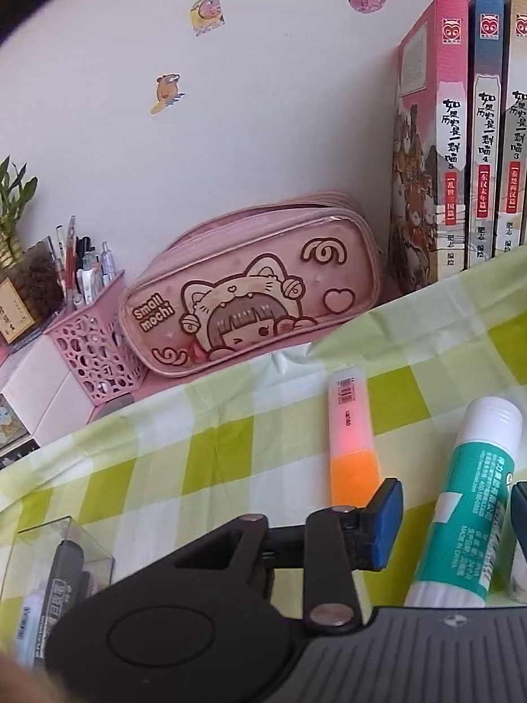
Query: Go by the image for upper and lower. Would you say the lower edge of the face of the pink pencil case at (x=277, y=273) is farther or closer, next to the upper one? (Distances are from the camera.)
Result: Farther
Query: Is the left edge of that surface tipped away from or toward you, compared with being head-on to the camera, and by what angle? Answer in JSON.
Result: {"direction": "away", "degrees": 1}
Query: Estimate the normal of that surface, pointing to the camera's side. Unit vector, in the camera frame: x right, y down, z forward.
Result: (-0.03, 0.46, -0.89)
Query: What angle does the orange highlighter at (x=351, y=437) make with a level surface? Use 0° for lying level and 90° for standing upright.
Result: 1°
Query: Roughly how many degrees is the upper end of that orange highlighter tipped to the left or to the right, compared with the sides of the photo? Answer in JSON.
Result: {"direction": "left", "degrees": 4}
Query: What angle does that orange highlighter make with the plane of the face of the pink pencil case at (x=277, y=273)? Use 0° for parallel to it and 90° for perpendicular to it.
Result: 81°
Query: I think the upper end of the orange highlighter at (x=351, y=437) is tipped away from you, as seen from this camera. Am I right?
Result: Yes
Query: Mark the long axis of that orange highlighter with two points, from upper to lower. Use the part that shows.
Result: (x=347, y=368) and (x=357, y=507)
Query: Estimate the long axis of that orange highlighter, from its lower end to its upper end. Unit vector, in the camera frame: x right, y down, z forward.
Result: (0.13, -0.56, 0.82)
